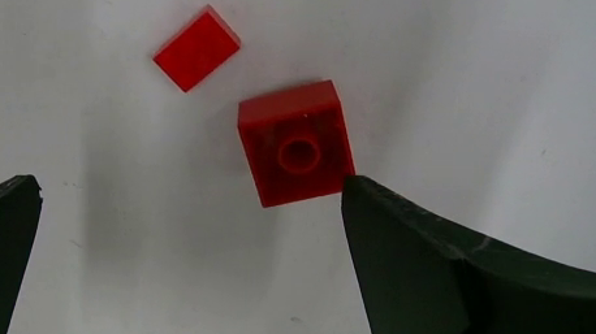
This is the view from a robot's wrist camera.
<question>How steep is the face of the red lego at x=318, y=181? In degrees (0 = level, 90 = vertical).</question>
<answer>4 degrees</answer>
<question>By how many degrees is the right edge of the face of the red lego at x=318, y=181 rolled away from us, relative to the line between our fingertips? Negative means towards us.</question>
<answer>-6</answer>
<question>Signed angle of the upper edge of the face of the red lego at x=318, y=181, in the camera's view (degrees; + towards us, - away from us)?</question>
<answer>29</answer>
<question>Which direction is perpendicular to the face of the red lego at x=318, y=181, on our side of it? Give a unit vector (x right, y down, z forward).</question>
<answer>[0.06, 0.45, -0.89]</answer>
